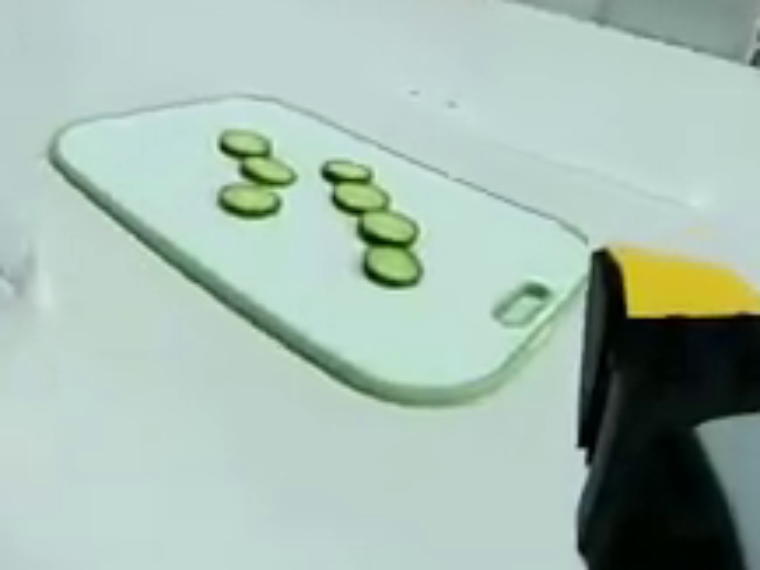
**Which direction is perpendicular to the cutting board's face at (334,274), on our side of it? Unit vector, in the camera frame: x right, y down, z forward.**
x=0.22, y=-0.81, z=-0.54

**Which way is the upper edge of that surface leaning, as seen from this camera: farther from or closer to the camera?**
Farther

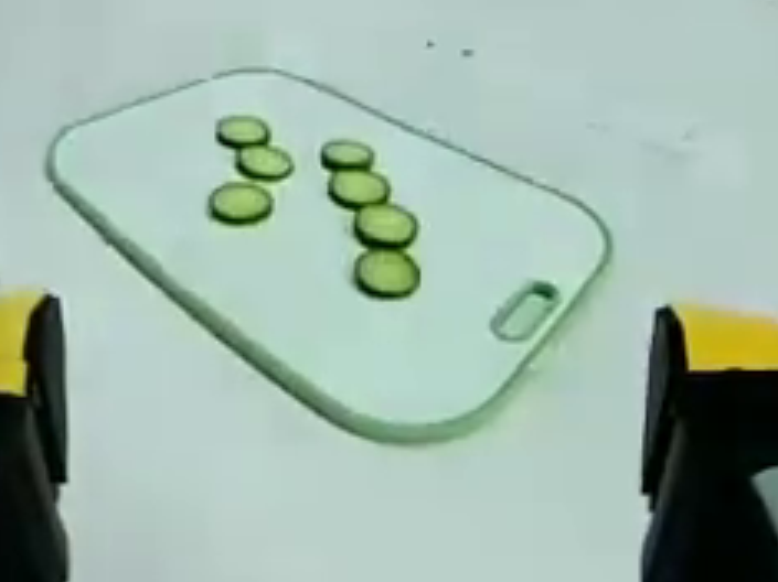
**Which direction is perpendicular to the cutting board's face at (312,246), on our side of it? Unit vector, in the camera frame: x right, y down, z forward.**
x=0.13, y=-0.72, z=-0.68

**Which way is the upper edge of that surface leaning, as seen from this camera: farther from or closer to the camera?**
Farther

